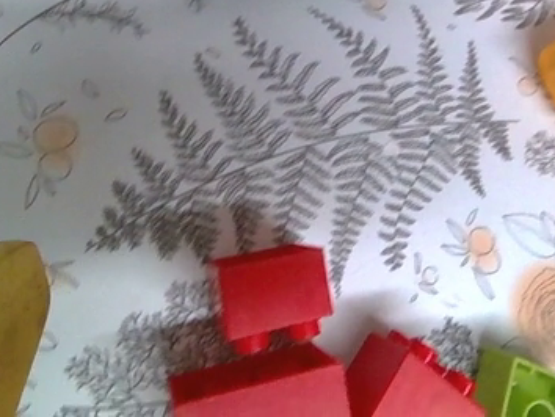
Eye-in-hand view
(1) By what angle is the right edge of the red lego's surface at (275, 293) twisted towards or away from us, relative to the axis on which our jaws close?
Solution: 18° away from us.
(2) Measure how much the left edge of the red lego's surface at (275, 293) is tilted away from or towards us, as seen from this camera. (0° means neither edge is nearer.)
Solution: 13° towards us.
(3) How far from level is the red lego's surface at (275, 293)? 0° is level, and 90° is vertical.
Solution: 3°.
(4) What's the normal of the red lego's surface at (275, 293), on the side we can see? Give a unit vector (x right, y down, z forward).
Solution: x=0.22, y=-0.07, z=-0.97
